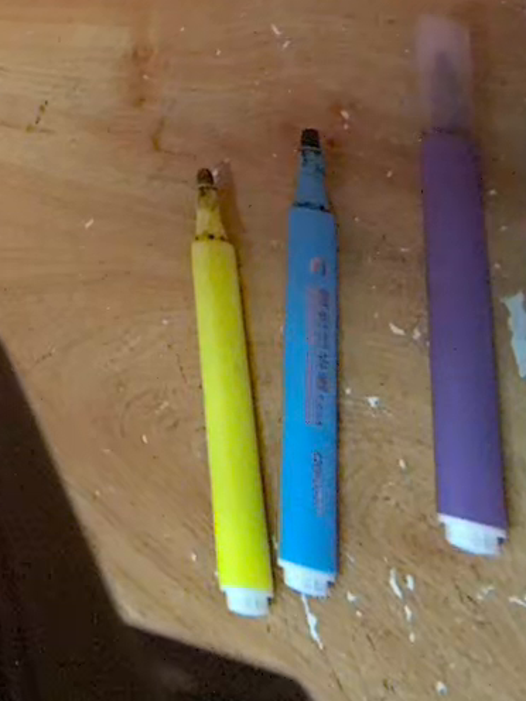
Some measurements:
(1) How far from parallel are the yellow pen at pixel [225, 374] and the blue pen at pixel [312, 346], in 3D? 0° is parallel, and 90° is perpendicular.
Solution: 12 degrees
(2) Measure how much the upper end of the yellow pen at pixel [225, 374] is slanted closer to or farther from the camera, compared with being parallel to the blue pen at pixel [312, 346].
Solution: Farther from the camera by 7 degrees
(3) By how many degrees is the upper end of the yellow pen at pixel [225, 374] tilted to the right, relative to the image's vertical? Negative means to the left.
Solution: -6
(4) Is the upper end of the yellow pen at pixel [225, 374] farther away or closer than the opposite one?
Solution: Farther away
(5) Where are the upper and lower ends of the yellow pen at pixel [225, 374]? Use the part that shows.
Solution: [205, 170] and [250, 617]
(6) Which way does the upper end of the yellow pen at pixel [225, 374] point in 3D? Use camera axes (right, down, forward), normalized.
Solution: (-0.05, -0.98, 0.20)
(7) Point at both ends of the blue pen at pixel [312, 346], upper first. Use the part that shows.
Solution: [314, 130] and [309, 598]
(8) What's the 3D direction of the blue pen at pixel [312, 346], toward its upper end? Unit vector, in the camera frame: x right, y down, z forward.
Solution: (0.12, -0.99, 0.08)
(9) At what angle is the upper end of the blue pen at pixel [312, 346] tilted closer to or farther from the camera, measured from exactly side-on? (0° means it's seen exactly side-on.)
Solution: Farther from the camera by 5 degrees
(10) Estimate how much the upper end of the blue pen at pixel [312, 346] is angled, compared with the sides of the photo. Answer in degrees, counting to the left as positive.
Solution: -1
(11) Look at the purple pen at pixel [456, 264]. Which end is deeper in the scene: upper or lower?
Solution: The upper end
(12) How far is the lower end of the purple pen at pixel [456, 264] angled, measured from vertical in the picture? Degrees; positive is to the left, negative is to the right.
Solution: -4
